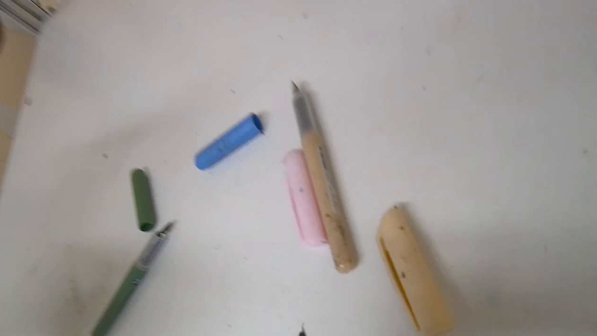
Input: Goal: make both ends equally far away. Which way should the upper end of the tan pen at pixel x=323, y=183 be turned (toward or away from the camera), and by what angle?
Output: turn it 37° toward the camera
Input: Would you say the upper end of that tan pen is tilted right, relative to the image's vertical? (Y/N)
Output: N
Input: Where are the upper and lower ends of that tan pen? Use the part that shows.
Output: x=295, y=81 and x=347, y=272
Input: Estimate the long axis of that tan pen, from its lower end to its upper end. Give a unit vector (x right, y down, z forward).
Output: (-0.21, -0.77, 0.60)
